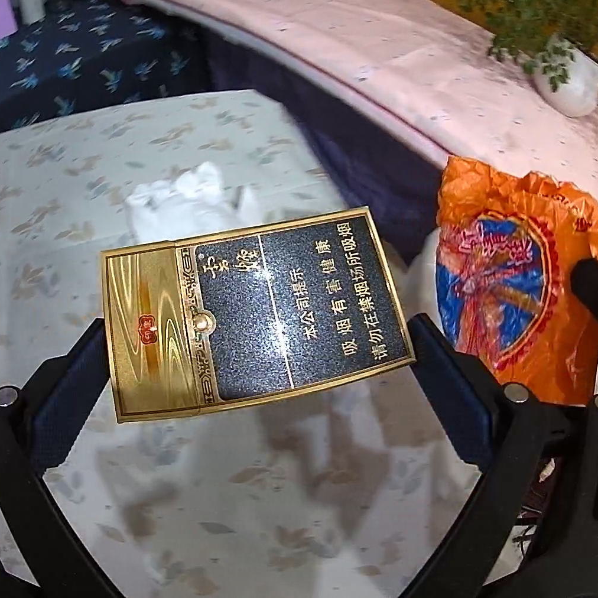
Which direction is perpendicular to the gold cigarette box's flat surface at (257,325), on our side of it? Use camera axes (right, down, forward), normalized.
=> [0.12, -0.24, -0.96]
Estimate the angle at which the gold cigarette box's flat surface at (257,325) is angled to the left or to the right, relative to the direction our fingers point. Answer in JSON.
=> {"direction": "none", "degrees": 0}
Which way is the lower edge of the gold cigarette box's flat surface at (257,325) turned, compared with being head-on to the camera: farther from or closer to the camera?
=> Closer.
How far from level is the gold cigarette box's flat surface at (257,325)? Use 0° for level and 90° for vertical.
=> 13 deg.
